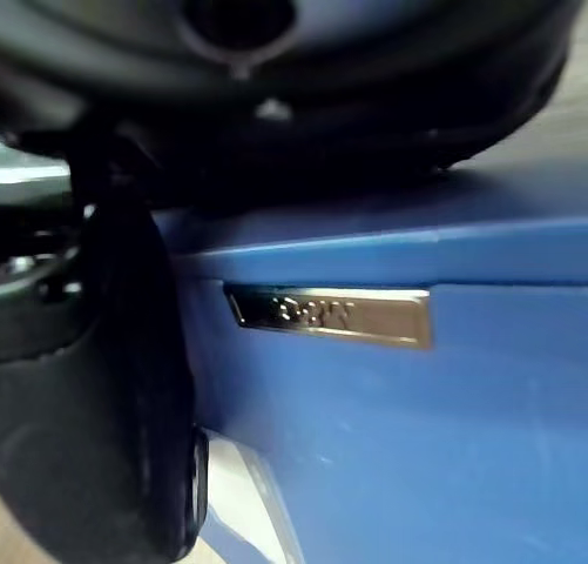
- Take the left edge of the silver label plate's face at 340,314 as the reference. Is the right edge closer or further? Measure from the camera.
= Closer
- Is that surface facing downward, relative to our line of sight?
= Yes
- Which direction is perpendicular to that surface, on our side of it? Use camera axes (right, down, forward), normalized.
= [-0.25, 0.50, -0.83]
